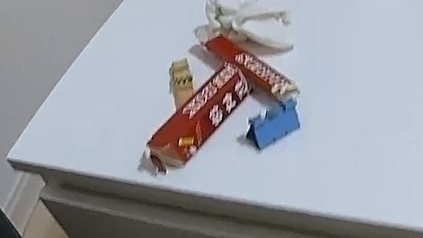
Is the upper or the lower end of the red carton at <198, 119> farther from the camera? the upper end
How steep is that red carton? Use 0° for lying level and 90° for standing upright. 0 deg
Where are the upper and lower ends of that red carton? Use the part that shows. <243, 73> and <153, 166>
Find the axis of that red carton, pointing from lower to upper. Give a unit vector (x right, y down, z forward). x=0.59, y=-0.62, z=0.52
